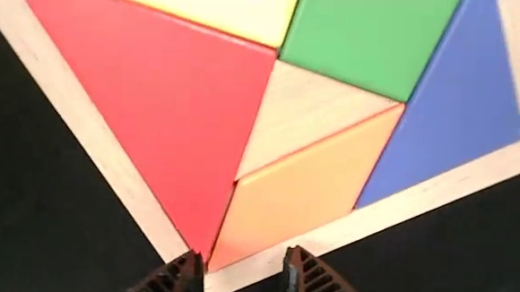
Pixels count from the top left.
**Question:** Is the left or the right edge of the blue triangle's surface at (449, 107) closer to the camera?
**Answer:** Left

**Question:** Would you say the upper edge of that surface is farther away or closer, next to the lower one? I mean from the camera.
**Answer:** Closer

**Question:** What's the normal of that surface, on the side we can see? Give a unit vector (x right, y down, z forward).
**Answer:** [0.07, 0.32, -0.94]

